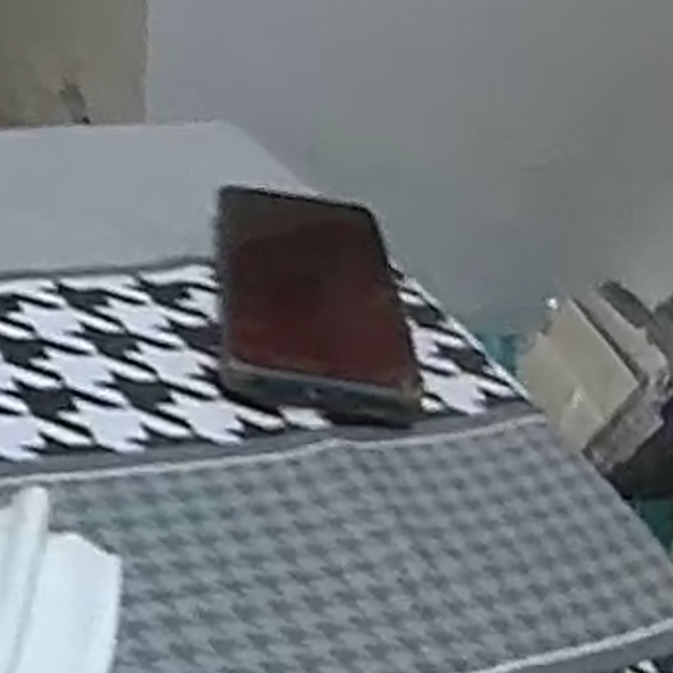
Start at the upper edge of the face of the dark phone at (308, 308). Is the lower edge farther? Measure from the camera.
No

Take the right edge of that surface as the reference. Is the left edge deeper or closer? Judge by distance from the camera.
Closer

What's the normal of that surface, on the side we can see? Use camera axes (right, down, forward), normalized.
(0.20, -0.87, -0.46)

